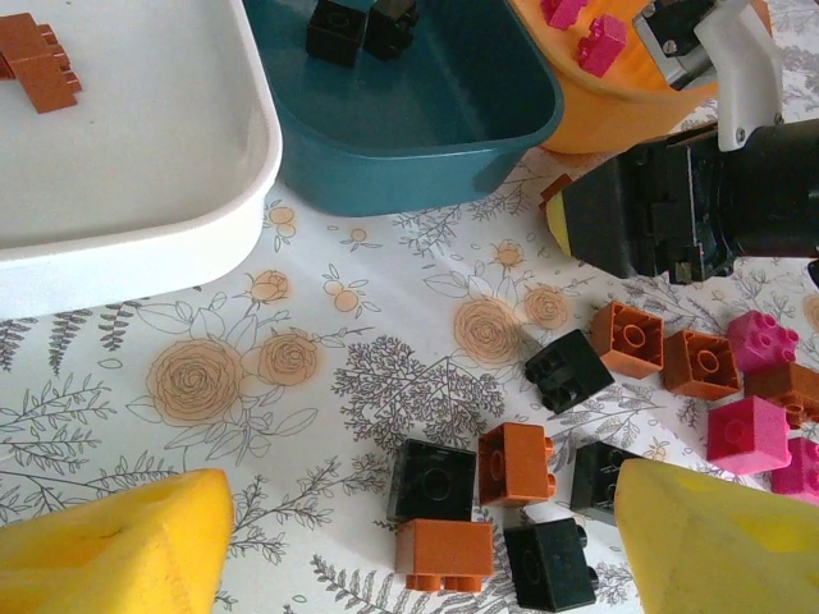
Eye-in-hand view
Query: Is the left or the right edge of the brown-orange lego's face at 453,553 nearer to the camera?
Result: left
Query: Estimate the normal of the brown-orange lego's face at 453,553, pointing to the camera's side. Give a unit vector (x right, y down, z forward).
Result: [0.22, -0.46, -0.86]
